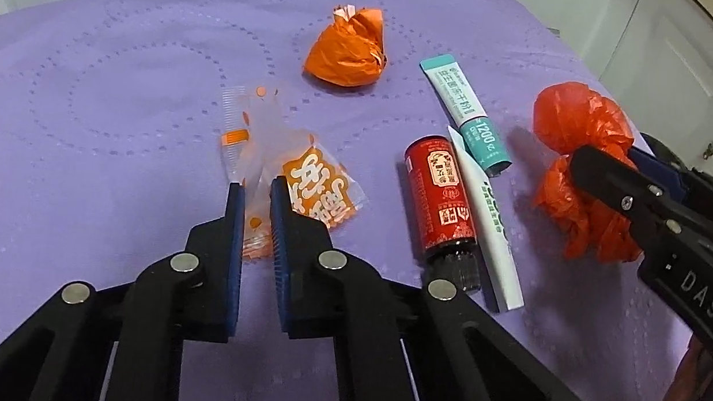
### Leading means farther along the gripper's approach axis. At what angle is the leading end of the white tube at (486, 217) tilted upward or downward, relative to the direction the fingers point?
29° upward.

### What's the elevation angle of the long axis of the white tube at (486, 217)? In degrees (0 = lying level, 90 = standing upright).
0°.

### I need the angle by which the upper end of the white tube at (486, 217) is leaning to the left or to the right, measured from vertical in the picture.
18° to the left.

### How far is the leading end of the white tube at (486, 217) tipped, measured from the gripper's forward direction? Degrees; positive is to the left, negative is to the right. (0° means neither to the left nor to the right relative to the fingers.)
-1

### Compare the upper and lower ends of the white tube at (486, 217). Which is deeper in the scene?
The upper end.

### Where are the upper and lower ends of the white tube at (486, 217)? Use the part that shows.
(451, 125) and (511, 310)

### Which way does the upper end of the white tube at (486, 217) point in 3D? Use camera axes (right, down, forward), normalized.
[-0.16, -0.87, 0.48]

